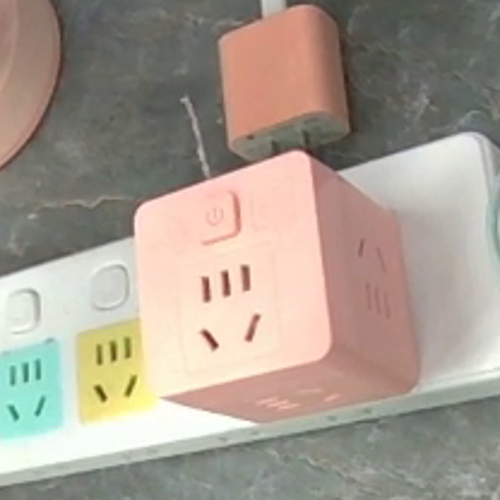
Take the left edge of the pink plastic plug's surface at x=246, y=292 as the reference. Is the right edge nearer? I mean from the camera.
yep
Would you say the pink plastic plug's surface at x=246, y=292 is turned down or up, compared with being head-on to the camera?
up
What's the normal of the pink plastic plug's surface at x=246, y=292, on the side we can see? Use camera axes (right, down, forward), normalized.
x=-0.51, y=-0.23, z=-0.83
